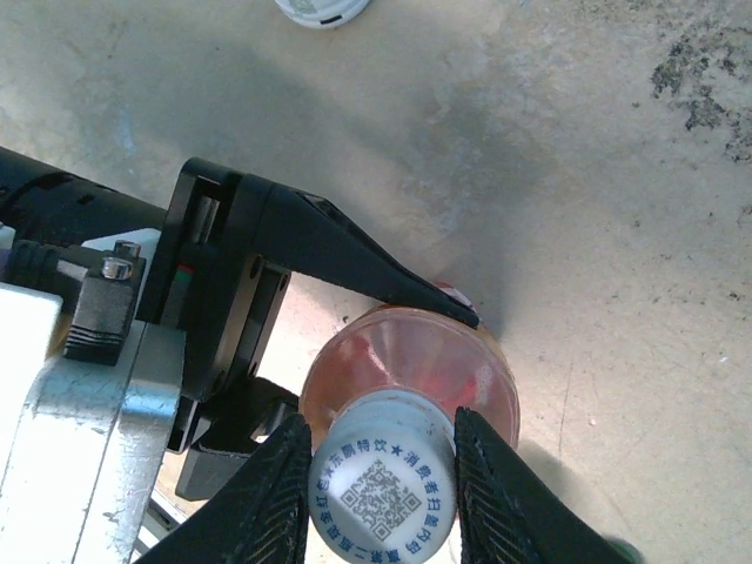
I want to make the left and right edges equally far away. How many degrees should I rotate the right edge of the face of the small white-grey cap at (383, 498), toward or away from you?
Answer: turn it 5 degrees away from me
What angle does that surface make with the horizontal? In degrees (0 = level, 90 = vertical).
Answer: 5 degrees
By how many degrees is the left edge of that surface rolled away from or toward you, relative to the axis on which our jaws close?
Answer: 4 degrees away from me
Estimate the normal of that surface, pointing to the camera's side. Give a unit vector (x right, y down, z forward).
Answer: [-0.10, 0.01, -1.00]
